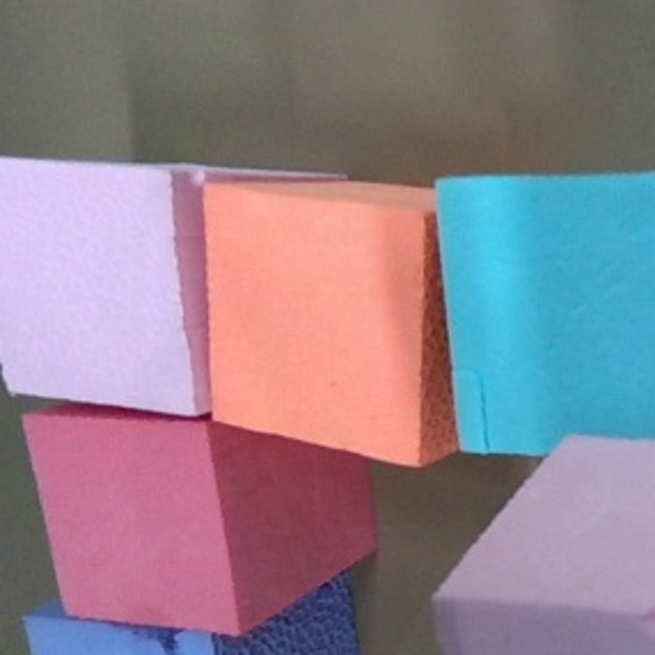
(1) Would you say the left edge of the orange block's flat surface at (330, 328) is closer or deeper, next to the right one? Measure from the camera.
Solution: deeper
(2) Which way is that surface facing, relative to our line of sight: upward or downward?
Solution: down
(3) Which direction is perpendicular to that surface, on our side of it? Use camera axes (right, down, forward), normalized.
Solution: [-0.64, 0.16, -0.75]
